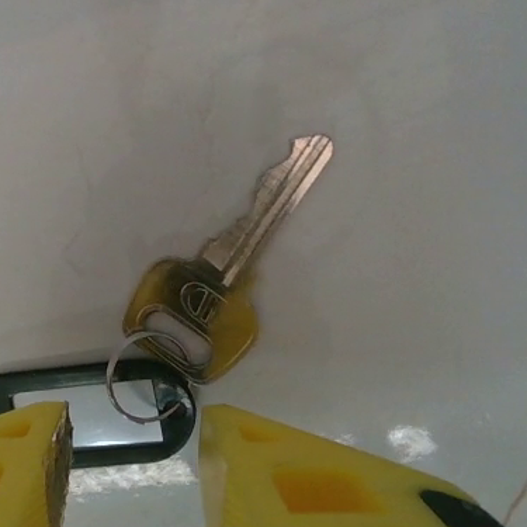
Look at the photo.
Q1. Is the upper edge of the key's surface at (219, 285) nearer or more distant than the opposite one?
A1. nearer

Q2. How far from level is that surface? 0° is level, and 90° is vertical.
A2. 1 deg

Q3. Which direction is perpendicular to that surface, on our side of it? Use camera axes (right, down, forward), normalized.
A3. [0.12, 0.18, -0.98]

